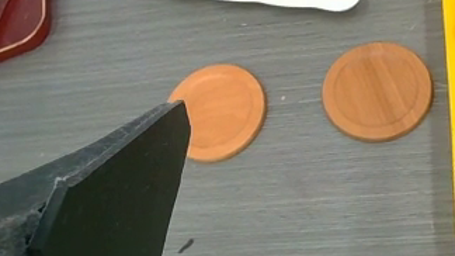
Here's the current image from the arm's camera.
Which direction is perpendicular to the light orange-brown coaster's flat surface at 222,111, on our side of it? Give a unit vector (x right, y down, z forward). (-0.34, -0.41, -0.85)
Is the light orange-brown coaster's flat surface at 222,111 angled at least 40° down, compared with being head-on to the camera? no
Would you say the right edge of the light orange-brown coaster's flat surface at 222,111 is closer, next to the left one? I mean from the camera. yes
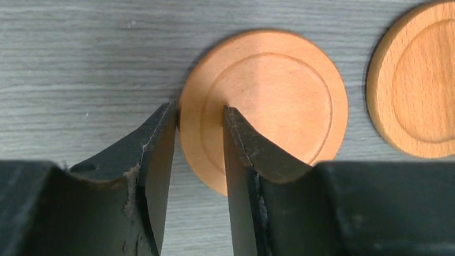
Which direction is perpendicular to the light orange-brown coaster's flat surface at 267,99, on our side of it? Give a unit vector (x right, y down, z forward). (0.22, 0.33, -0.92)
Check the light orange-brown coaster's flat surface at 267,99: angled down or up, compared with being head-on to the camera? down
